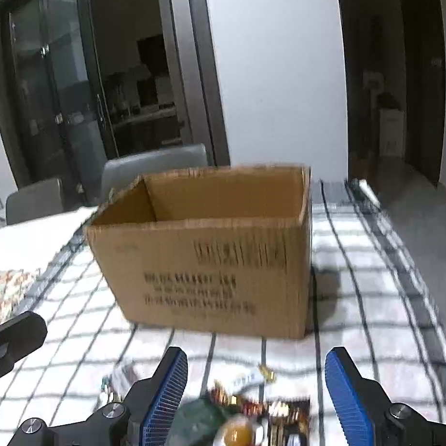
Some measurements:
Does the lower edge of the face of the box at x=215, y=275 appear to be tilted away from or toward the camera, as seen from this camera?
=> Away from the camera.
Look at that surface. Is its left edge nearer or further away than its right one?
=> Further away.
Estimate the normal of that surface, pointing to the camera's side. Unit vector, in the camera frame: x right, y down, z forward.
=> x=-0.28, y=0.51, z=-0.81
